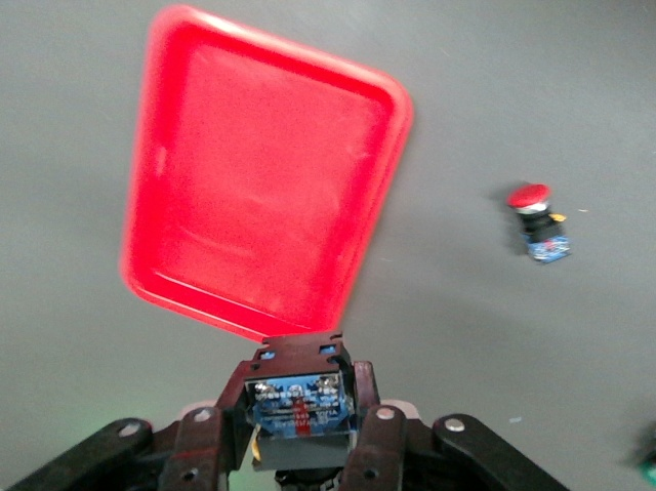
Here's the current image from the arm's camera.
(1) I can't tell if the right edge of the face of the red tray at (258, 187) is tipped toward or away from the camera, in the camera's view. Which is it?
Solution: Toward.
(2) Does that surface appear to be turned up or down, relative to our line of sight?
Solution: Down.
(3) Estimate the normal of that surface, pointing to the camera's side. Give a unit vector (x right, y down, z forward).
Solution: (-0.14, 0.32, -0.94)
